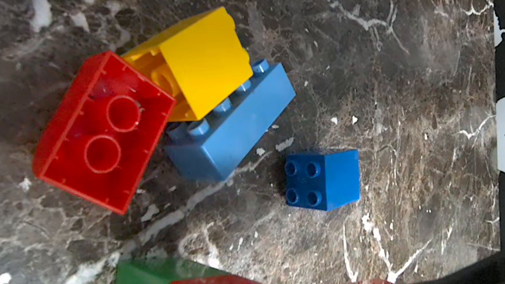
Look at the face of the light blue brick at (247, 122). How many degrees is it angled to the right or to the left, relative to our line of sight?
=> 43° right
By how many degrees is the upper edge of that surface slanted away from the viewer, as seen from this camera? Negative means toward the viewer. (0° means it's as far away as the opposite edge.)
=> 2
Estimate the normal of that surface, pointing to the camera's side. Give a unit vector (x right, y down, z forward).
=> x=0.69, y=0.00, z=-0.73
